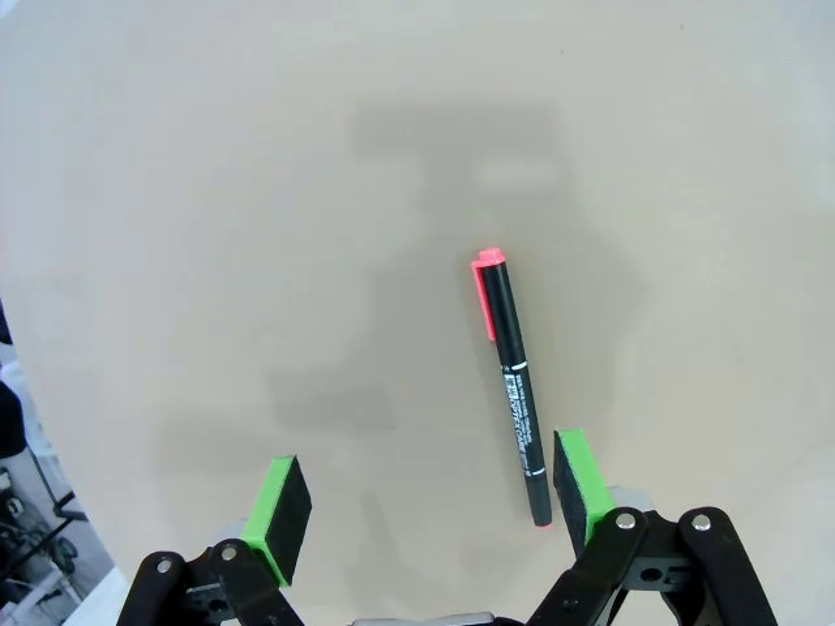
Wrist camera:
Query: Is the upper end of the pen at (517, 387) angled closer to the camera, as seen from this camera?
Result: yes
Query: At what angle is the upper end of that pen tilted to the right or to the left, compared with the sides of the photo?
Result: 12 degrees left
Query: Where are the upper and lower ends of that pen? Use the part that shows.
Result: (485, 249) and (545, 526)
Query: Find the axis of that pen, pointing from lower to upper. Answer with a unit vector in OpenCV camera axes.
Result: (-0.26, -0.94, -0.20)
